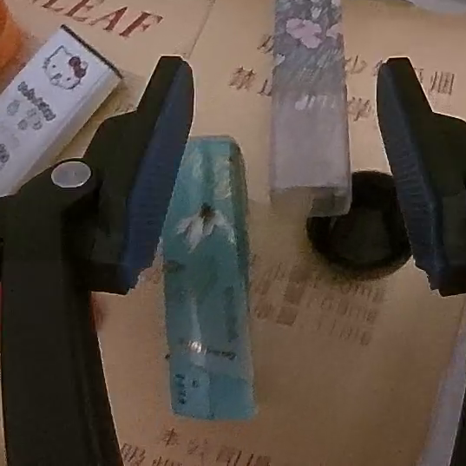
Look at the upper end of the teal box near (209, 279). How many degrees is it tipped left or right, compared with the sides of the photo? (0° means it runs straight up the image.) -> 1 degree right.
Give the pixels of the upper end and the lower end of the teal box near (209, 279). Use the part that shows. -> (213, 136) and (210, 419)
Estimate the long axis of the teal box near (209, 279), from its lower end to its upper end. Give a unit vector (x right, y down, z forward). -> (0.02, -1.00, 0.04)
